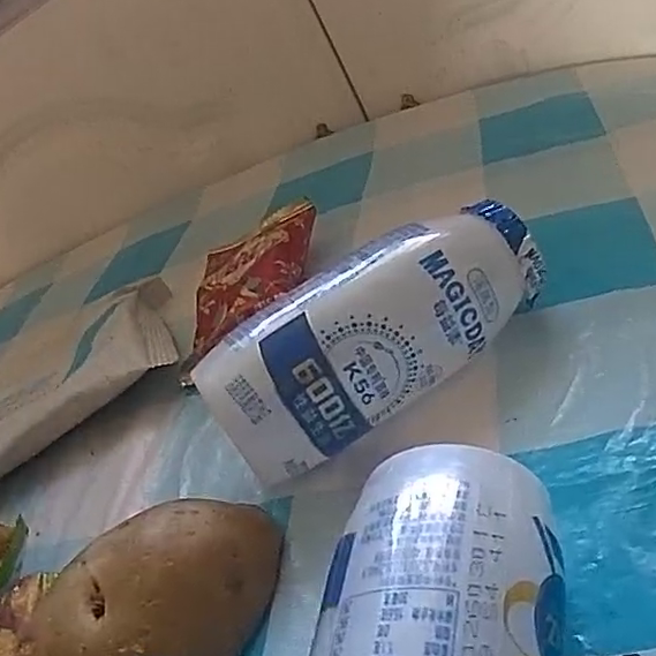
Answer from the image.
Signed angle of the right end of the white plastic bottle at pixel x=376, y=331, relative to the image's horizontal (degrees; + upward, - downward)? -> 34
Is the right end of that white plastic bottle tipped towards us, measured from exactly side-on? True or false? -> false
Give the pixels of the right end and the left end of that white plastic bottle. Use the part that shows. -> x=530, y=233 and x=225, y=436
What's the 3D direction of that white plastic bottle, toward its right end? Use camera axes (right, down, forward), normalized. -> x=0.82, y=-0.55, z=0.19
